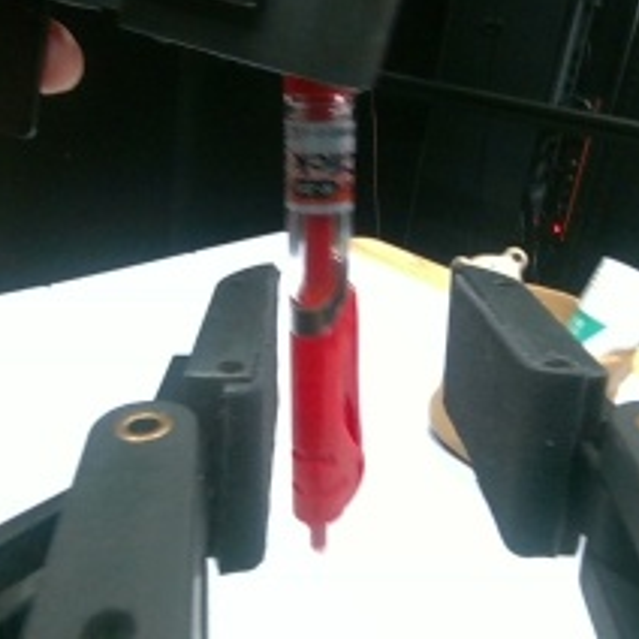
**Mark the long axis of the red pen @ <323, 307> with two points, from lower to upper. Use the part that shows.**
<331, 546> and <315, 75>

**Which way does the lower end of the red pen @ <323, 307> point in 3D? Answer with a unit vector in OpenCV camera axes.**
x=0.03, y=0.92, z=0.40

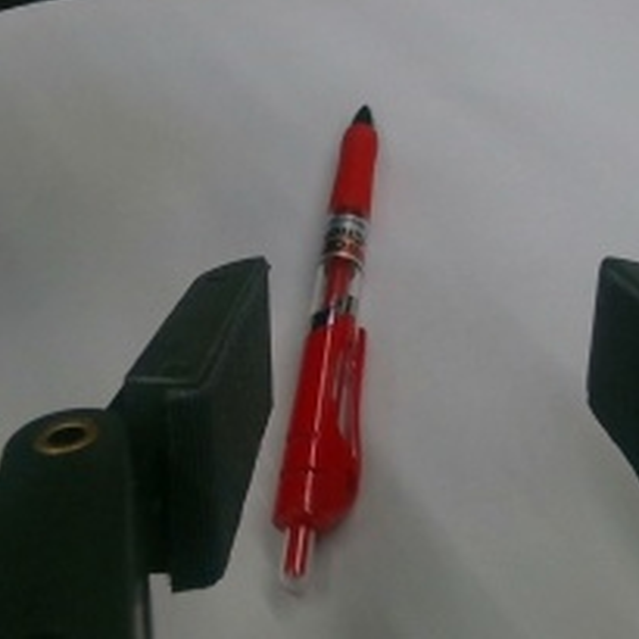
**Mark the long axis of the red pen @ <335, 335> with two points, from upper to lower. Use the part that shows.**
<361, 106> and <306, 579>

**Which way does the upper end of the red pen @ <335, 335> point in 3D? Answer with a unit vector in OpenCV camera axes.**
x=0.11, y=-0.78, z=0.61

